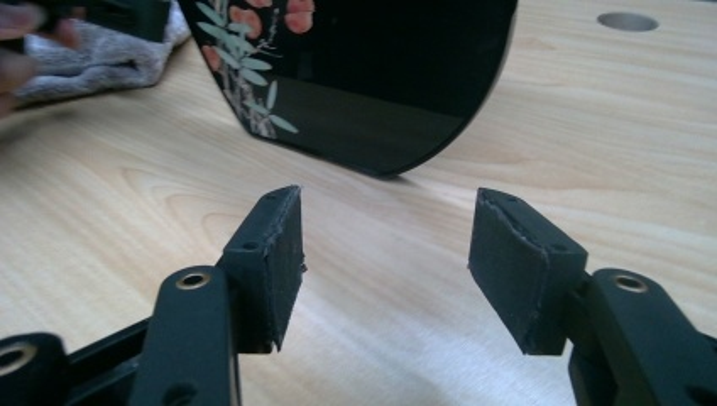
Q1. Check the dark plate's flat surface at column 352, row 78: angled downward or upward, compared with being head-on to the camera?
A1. down

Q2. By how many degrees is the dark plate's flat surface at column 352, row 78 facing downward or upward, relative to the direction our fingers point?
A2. down by 25 degrees

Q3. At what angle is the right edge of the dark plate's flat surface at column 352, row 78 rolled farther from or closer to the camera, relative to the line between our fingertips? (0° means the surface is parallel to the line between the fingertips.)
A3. closer by 31 degrees

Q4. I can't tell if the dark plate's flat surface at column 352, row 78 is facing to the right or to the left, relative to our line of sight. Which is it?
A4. left

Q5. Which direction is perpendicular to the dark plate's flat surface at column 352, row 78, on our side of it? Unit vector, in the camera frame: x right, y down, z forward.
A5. x=-0.52, y=0.58, z=-0.63

